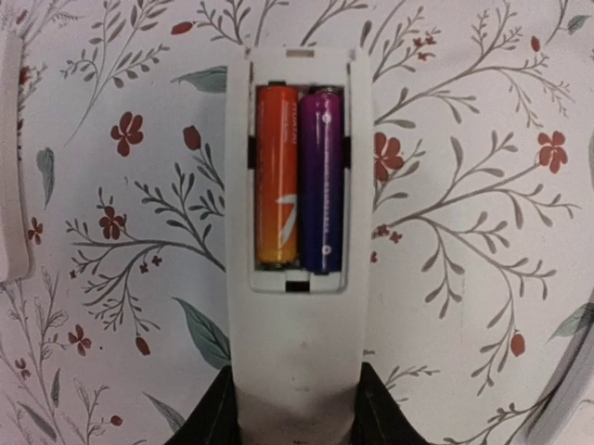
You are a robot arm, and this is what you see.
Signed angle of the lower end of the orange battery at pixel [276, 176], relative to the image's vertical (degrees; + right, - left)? -1
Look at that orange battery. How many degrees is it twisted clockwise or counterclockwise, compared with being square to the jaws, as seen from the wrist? clockwise by 1 degree
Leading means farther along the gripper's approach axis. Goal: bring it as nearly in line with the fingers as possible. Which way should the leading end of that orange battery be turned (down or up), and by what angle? turn it down by 71 degrees
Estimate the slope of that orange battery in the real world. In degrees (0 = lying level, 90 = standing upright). 6 degrees
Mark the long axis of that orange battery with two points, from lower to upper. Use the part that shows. [275, 267] and [278, 85]
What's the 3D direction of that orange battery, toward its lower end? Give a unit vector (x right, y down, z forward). [-0.02, 0.99, 0.12]
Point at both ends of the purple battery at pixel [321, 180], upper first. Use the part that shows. [318, 88] and [322, 273]
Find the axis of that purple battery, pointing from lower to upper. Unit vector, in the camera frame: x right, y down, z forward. [-0.02, -0.99, -0.14]
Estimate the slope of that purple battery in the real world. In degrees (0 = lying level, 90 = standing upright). 7 degrees
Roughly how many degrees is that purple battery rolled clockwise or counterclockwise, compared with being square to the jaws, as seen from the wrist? counterclockwise by 1 degree
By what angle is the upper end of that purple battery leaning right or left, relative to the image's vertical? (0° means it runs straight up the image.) left by 1 degree
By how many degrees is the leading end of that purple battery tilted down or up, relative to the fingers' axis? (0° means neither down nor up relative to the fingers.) up by 72 degrees
